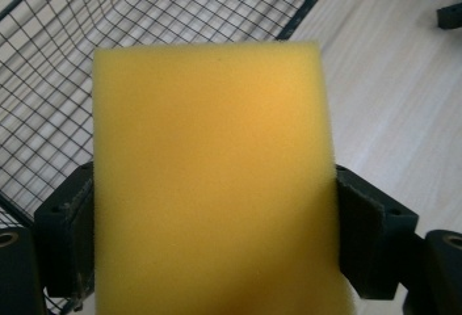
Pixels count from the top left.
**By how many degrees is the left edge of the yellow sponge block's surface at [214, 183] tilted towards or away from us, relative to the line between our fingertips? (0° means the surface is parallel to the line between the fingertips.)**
towards by 1°

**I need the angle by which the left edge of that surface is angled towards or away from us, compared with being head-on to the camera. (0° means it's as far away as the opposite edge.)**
towards by 7°

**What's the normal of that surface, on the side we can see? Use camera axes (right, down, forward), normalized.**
[0.18, -0.08, -0.98]

